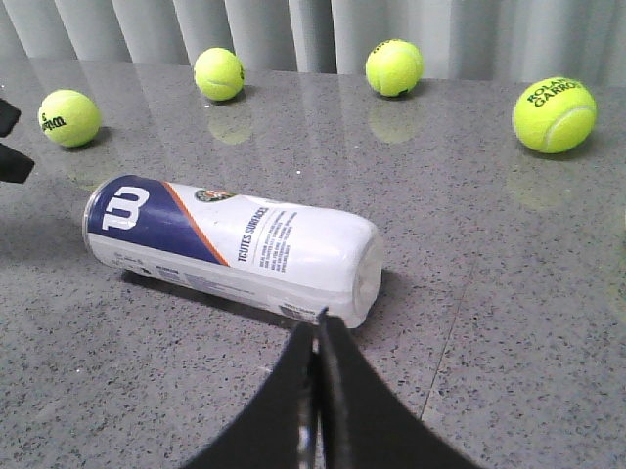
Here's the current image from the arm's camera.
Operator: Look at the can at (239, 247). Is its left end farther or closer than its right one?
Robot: Farther.
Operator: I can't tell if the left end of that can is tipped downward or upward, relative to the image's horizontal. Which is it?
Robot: Up.
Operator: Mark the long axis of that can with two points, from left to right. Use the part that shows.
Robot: (84, 213) and (381, 279)
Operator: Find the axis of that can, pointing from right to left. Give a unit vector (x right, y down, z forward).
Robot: (-0.90, -0.18, 0.39)
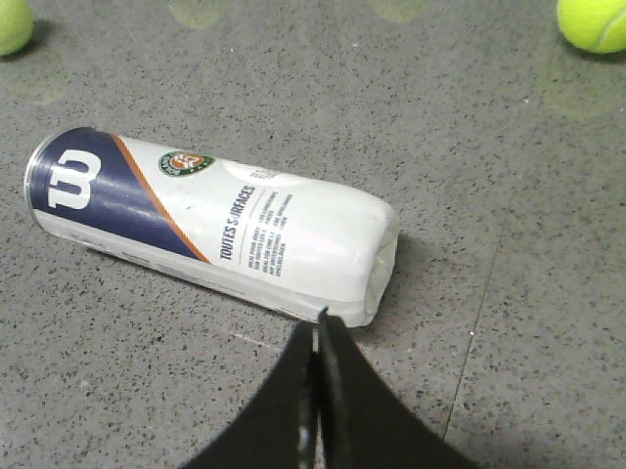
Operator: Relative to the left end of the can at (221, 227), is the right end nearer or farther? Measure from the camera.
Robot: Nearer.
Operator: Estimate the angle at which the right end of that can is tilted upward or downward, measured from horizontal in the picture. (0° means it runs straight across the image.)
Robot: 17 degrees down.
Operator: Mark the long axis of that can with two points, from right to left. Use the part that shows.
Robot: (389, 279) and (26, 167)
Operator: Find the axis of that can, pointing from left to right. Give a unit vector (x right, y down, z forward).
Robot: (0.91, 0.27, -0.31)
